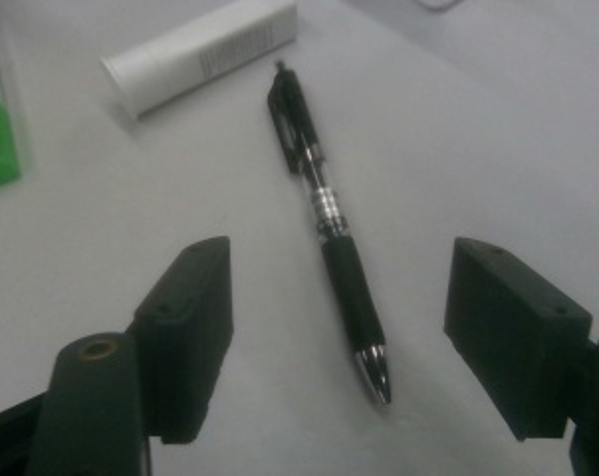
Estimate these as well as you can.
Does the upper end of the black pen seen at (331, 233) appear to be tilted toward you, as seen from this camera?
No.
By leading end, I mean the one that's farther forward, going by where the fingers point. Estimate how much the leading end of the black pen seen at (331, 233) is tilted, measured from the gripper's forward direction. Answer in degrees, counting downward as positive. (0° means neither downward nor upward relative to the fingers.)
-42
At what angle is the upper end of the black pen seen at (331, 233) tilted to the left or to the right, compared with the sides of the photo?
To the left by 19 deg.
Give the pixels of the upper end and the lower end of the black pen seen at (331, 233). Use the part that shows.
(273, 65) and (390, 402)
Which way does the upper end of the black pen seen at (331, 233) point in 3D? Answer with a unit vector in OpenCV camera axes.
(-0.25, -0.84, 0.48)
